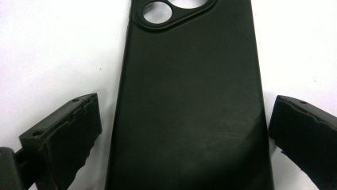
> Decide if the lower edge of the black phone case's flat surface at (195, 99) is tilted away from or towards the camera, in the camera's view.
Towards the camera
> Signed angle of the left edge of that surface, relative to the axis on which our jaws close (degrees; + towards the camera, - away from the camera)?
-1
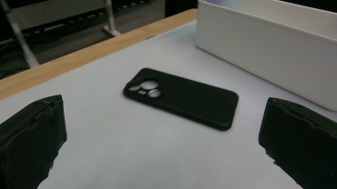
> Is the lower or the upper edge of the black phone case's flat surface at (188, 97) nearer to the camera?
The lower edge
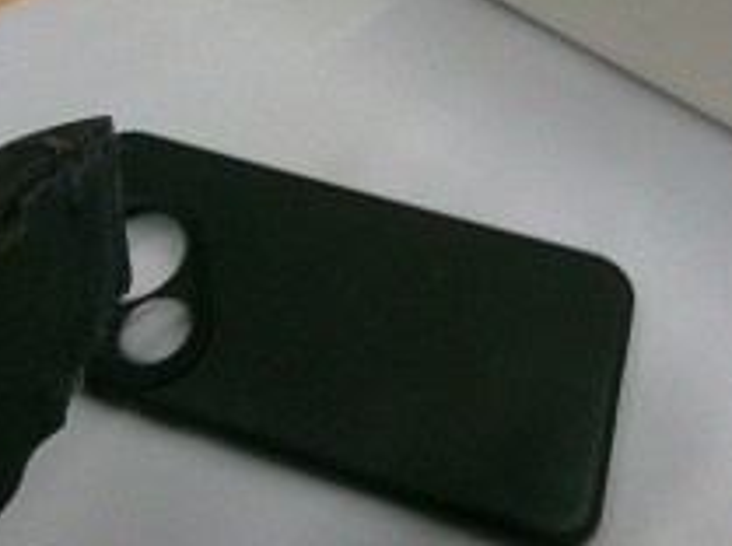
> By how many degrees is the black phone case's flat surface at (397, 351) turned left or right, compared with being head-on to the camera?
0°
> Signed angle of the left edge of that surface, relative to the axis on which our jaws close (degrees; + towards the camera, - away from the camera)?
1
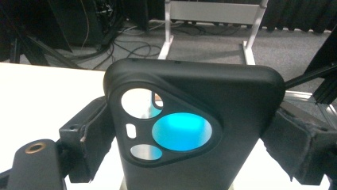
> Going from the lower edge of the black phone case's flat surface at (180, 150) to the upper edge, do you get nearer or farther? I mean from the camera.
Nearer
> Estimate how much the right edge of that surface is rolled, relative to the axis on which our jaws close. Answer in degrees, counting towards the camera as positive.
2
